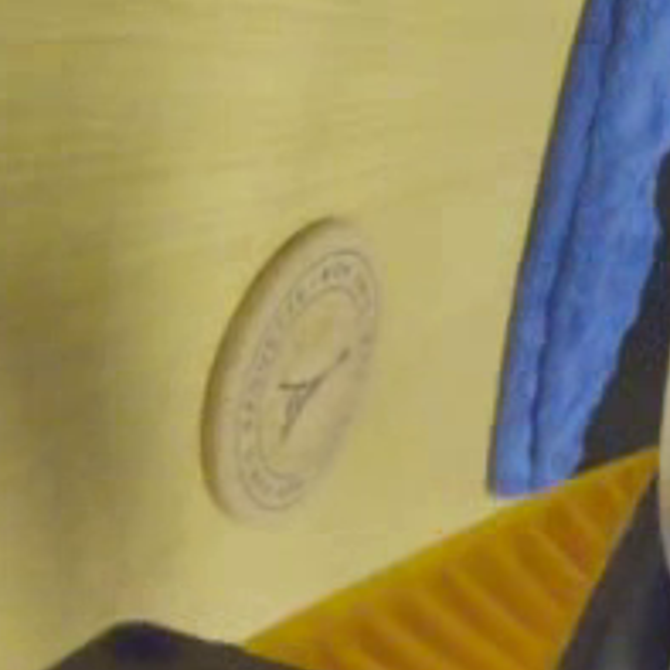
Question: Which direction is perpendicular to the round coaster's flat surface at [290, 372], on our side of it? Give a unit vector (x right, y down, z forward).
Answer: (0.88, 0.29, -0.37)

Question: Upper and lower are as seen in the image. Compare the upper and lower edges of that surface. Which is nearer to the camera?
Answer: the upper edge

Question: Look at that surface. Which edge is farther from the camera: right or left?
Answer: the right edge

